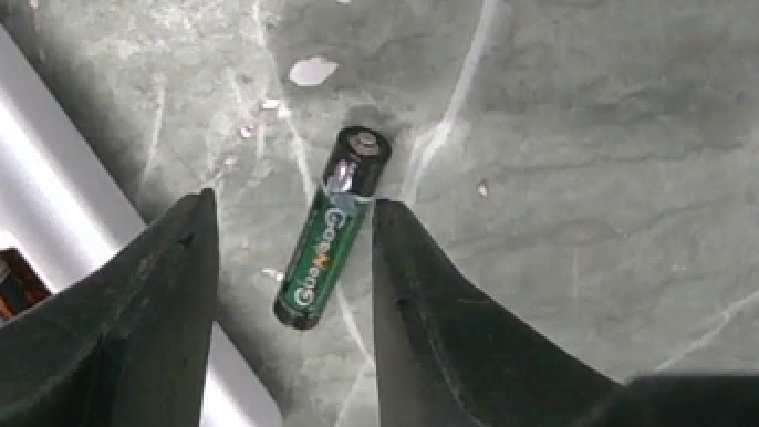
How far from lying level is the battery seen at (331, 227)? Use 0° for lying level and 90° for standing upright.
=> 1 degree
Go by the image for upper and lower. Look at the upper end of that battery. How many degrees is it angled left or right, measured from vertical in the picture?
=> 22 degrees right
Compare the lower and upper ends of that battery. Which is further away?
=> The lower end
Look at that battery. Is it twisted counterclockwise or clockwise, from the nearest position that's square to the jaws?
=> Clockwise
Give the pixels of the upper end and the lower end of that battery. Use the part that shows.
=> (370, 129) and (290, 327)
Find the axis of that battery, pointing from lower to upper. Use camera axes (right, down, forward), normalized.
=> x=0.33, y=-0.77, z=-0.55
